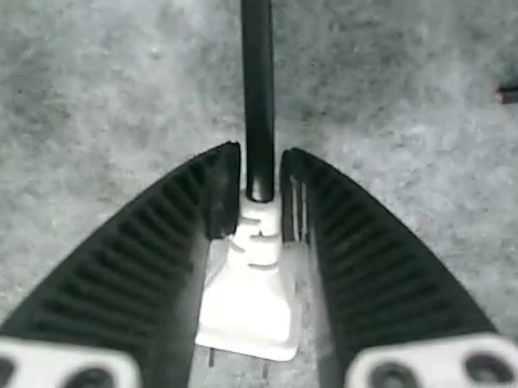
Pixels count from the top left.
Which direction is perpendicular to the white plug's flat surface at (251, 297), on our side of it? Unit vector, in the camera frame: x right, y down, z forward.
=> x=-0.10, y=0.41, z=-0.91
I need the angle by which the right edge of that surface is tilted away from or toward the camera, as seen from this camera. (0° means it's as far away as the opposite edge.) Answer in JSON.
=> {"direction": "toward", "degrees": 7}
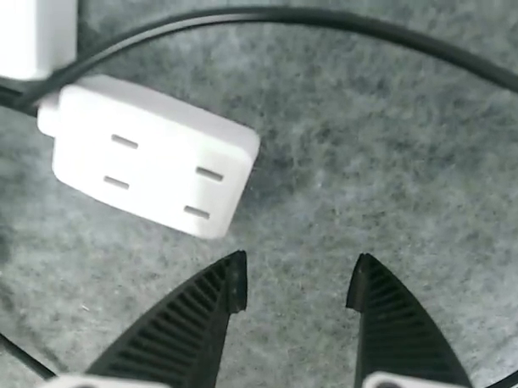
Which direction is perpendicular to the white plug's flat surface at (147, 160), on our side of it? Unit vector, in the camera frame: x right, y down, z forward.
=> x=-0.19, y=0.40, z=-0.90
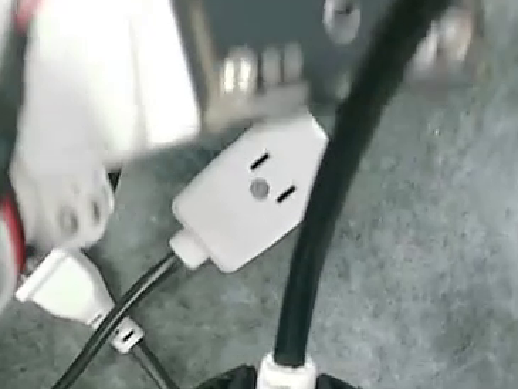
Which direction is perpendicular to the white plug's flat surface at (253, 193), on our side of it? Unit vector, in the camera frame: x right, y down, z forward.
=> x=-0.06, y=-0.02, z=-1.00
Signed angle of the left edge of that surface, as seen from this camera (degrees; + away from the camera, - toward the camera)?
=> 4
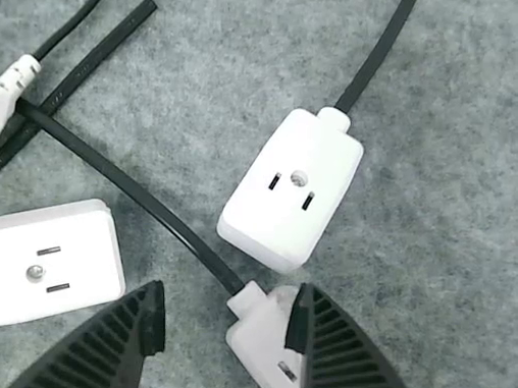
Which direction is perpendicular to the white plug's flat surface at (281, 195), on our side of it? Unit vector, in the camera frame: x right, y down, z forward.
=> x=0.17, y=-0.31, z=-0.94
